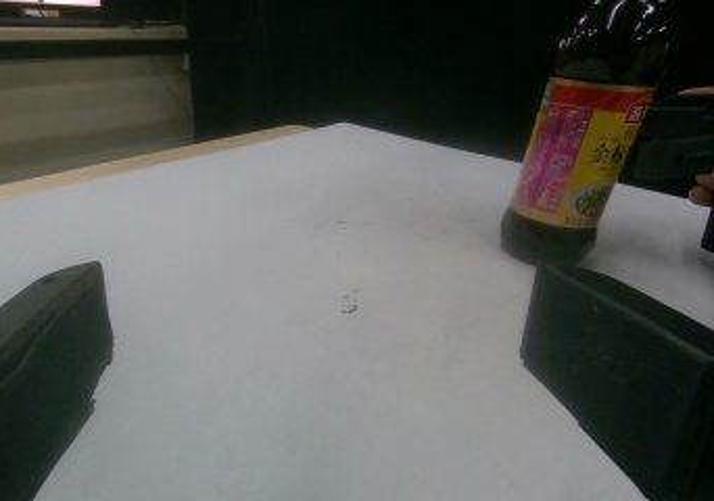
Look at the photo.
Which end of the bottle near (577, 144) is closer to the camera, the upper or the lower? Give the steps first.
Ends: upper (631, 1); lower (534, 263)
Axis, lower to upper (right, down, forward): [0.12, -0.87, -0.47]
Result: the upper end
